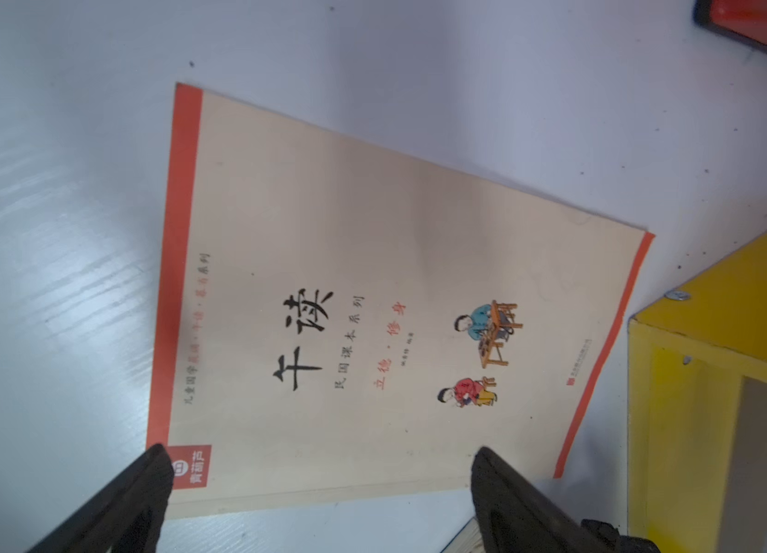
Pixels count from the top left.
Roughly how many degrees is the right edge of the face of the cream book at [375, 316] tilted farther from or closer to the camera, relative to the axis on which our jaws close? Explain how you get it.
Normal (right, down, forward): x=0.47, y=0.23, z=-0.85
Line between the fingertips: x=0.98, y=0.00, z=0.19
Result: farther by 17°
